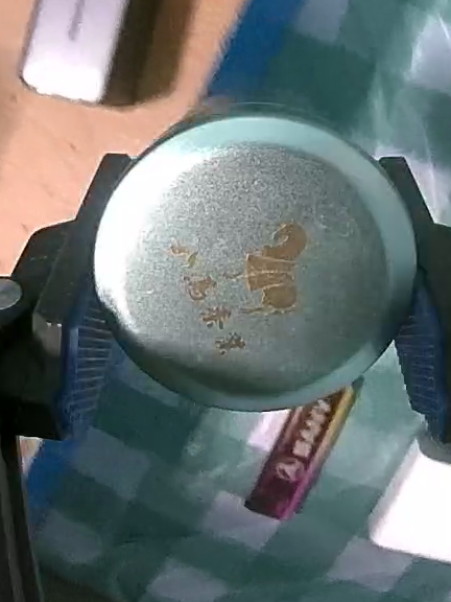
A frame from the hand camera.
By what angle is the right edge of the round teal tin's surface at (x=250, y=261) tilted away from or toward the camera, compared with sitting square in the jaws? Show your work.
Normal (right, down, forward): (-0.05, 0.27, -0.96)
Line between the fingertips: (1.00, 0.01, -0.04)
Result: toward the camera by 1 degree
